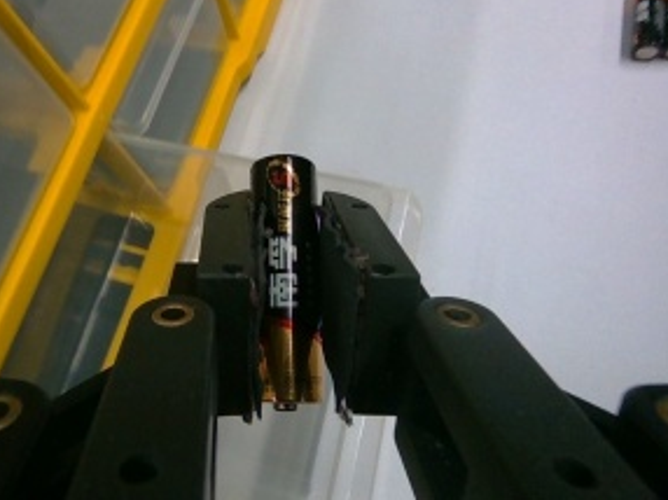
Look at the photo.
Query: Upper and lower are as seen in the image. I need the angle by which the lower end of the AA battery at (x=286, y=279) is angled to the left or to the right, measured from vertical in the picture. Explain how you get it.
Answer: Ends: lower (x=290, y=410); upper (x=282, y=155)
Result: Right by 2°.
